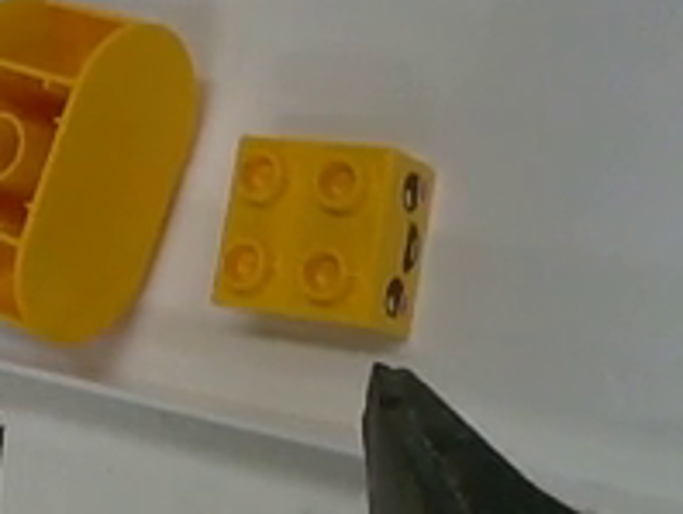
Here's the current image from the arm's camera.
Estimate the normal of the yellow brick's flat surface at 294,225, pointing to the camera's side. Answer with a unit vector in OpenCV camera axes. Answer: [-0.43, -0.16, -0.89]
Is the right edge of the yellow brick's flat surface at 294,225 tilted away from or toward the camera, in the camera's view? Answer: Toward
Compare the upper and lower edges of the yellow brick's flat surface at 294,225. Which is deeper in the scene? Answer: Upper
